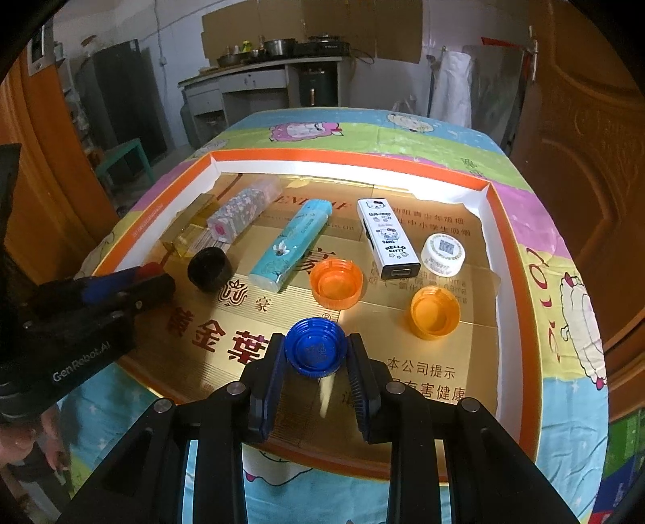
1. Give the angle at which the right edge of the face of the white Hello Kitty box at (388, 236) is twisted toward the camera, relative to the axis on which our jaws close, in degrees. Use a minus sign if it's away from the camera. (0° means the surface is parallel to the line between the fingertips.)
3
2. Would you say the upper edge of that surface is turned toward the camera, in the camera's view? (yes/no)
no
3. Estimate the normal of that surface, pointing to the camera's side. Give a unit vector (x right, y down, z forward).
[-0.04, -0.71, -0.70]
